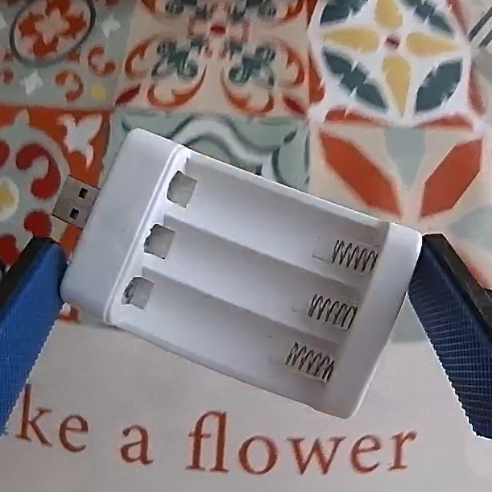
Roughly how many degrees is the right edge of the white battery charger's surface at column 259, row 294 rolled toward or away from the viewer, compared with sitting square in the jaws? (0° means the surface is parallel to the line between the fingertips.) 5° toward
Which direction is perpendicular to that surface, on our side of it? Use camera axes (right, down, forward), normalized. [-0.06, -0.06, -1.00]
